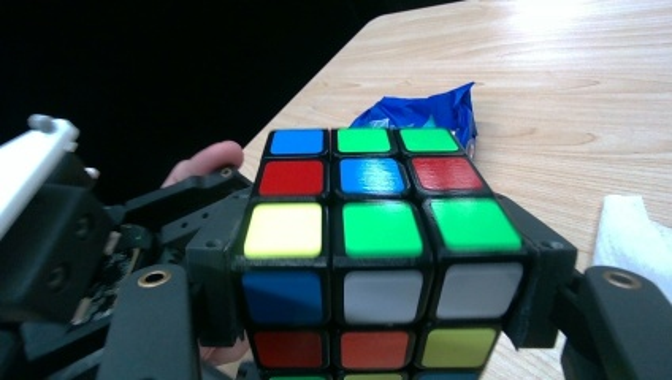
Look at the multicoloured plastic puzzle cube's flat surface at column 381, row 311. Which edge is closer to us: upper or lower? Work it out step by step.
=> Normal (right, down, forward): (0.05, 0.54, -0.84)
Result: upper
